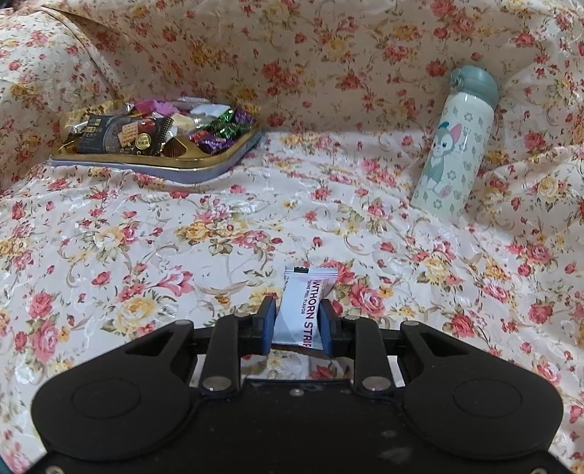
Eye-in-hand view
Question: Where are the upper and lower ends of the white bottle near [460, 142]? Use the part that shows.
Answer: [481, 68] and [432, 215]

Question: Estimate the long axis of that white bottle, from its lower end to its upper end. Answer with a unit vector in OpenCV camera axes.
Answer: [0.29, -0.88, -0.37]

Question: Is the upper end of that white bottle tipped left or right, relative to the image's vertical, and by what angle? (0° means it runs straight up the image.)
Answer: right by 18°

